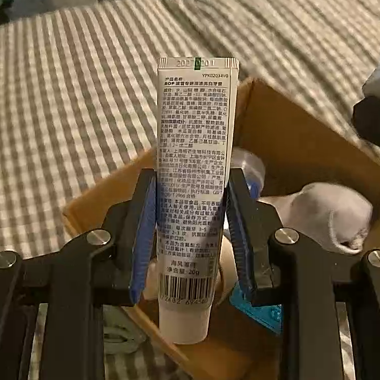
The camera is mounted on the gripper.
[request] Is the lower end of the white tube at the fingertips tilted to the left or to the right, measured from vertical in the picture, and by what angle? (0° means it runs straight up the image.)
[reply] 4° to the left
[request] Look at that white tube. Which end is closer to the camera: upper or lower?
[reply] The upper end
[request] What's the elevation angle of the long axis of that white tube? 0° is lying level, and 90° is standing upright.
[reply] 35°
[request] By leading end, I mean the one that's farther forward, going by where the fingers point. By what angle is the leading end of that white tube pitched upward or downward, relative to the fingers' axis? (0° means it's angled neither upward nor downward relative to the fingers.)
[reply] 71° upward
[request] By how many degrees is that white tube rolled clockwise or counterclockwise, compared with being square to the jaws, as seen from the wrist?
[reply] 3° clockwise
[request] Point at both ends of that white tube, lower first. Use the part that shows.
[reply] (182, 343) and (200, 56)
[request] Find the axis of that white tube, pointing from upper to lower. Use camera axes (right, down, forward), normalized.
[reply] (-0.06, 0.97, 0.22)
